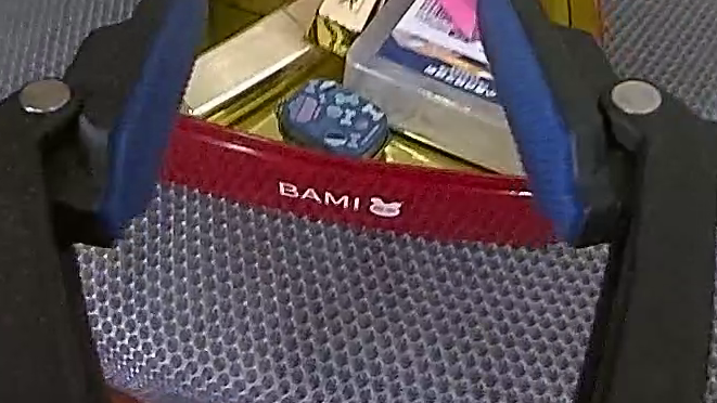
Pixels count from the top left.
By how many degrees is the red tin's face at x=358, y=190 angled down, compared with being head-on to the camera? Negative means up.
64
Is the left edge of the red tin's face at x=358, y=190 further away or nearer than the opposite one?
Further away.
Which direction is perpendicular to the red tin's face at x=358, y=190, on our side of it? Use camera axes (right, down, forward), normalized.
[-0.21, 0.88, -0.42]
